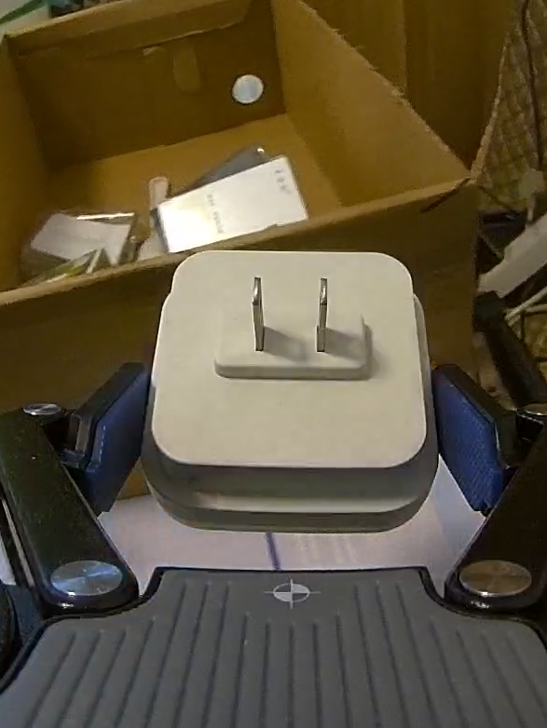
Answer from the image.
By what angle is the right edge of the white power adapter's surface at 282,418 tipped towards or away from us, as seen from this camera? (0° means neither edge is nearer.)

4 degrees towards us

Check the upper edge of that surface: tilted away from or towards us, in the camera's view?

away from us

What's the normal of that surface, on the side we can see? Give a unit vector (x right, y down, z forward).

x=-0.07, y=-0.59, z=-0.81

